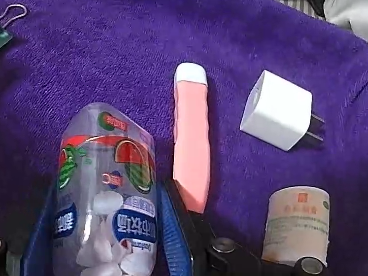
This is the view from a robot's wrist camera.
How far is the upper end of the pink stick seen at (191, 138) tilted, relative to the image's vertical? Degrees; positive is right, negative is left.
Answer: -2
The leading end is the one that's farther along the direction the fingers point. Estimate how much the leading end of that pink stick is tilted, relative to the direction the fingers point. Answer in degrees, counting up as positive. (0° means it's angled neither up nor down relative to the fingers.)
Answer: 43
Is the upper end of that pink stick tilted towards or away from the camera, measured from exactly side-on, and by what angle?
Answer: 29° away.
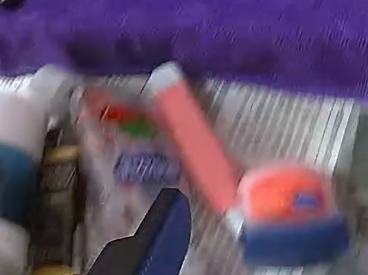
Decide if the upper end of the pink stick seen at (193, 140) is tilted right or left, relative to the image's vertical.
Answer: Left.
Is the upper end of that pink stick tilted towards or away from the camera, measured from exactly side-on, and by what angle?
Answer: 34° away.
